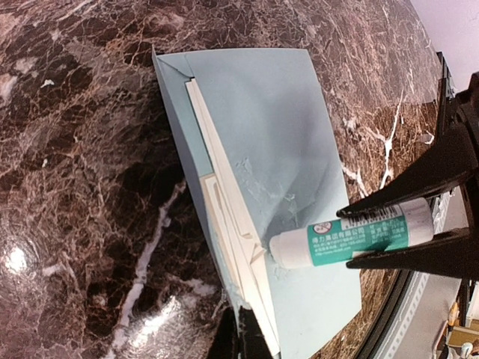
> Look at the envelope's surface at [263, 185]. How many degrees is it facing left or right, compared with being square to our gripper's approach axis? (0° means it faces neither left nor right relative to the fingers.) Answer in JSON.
{"direction": "right", "degrees": 34}
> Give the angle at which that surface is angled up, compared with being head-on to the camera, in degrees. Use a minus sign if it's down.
1
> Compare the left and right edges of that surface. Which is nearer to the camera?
The left edge
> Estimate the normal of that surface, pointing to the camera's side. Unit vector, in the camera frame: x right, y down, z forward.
x=0.52, y=-0.03, z=-0.85
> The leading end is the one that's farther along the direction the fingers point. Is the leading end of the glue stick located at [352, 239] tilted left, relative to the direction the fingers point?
Yep
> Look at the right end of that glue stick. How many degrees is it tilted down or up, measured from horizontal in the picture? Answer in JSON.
{"direction": "up", "degrees": 13}
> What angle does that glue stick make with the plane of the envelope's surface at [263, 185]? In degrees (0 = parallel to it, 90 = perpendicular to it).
54 deg
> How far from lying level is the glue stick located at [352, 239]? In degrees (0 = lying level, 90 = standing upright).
54 deg
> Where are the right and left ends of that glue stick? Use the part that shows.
[432, 217] and [271, 254]
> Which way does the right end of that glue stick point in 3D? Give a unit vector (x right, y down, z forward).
x=0.88, y=-0.26, z=-0.41
